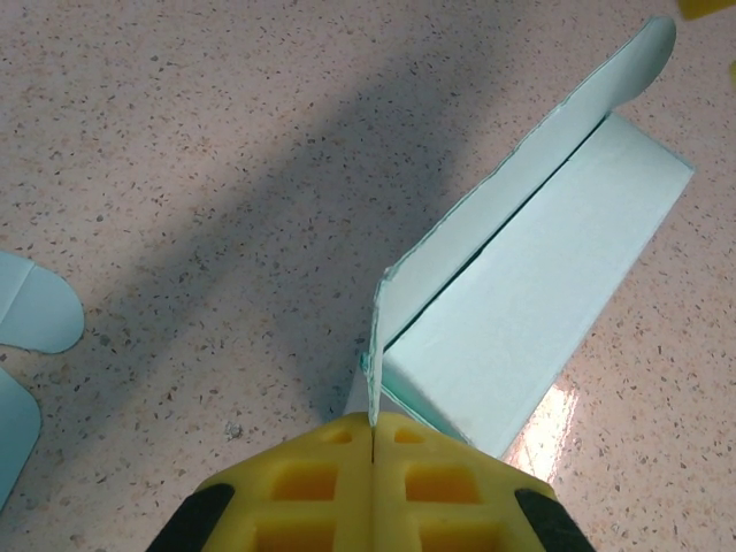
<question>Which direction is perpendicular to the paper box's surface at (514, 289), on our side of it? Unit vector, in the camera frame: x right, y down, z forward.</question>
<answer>(0.21, -0.39, -0.90)</answer>
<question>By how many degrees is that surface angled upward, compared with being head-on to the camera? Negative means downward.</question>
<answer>25</answer>
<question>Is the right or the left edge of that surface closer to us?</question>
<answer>Left</answer>
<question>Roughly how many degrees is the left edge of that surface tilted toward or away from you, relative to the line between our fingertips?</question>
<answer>Toward by 13°</answer>
